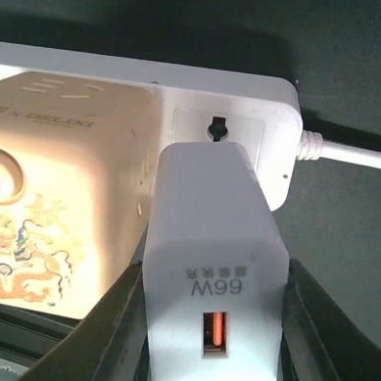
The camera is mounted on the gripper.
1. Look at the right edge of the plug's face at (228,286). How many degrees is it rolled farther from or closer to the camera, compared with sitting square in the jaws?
6° farther.
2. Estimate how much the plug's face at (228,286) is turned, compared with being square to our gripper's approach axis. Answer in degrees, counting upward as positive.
5
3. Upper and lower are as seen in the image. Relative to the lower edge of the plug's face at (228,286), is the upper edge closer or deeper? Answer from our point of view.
Closer.
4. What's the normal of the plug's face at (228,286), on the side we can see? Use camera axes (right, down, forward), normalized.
(0.05, 0.45, -0.89)
